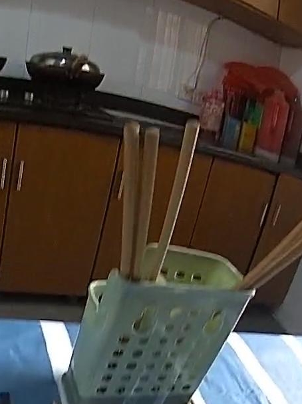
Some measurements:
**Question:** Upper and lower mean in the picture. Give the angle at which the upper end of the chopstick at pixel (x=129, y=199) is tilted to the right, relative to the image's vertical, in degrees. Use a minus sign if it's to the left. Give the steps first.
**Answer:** Ends: upper (x=130, y=121); lower (x=125, y=278)
Result: 2

